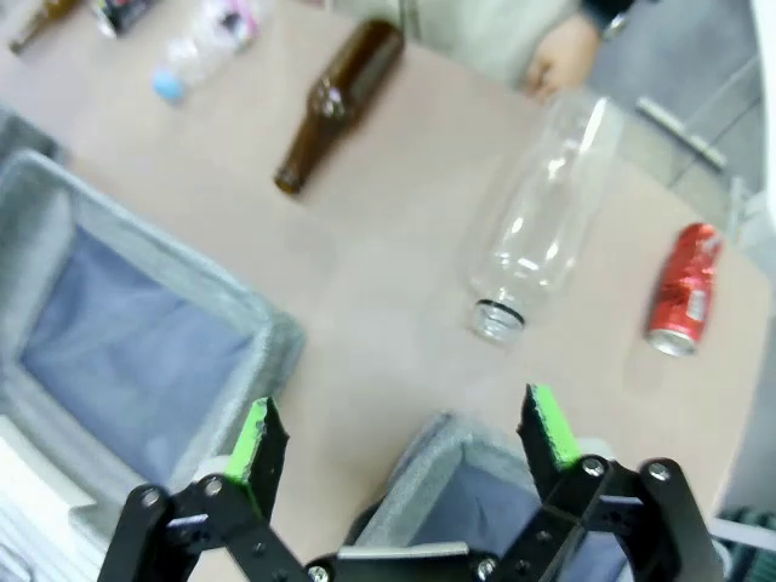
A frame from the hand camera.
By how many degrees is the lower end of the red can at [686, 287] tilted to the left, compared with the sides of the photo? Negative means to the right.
15
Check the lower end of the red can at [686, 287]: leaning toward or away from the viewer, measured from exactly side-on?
toward
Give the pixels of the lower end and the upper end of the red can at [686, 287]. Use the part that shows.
[666, 353] and [701, 221]
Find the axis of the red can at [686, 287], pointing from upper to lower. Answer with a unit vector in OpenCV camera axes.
[-0.48, 0.85, -0.21]
